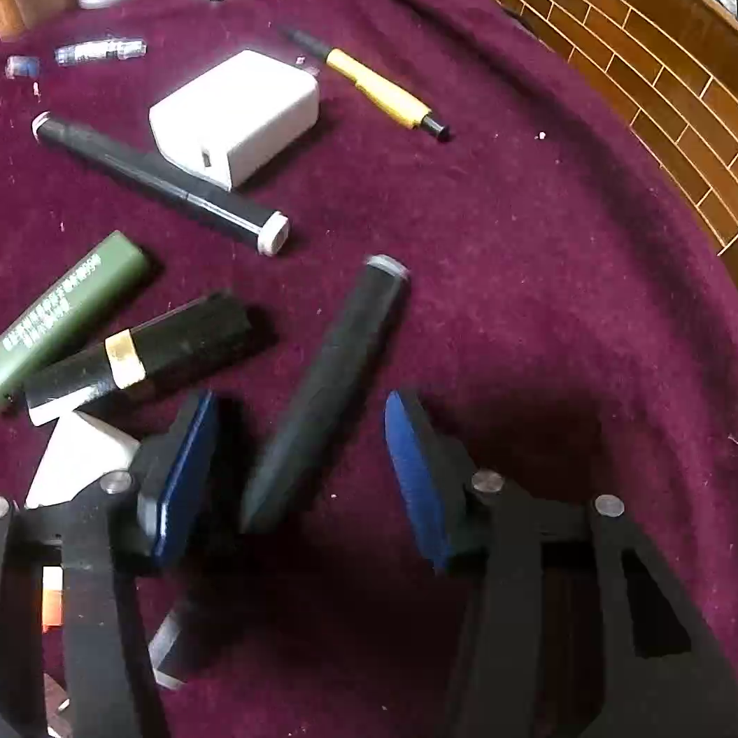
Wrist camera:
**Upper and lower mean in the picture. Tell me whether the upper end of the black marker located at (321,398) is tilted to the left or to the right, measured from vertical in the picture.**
right

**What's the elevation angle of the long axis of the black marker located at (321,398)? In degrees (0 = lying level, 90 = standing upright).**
2 degrees

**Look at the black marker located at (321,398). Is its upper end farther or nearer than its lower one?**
farther

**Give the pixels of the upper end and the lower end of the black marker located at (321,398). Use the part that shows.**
(393,259) and (244,533)

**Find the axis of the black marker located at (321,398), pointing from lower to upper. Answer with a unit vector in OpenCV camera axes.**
[0.42, -0.85, 0.31]

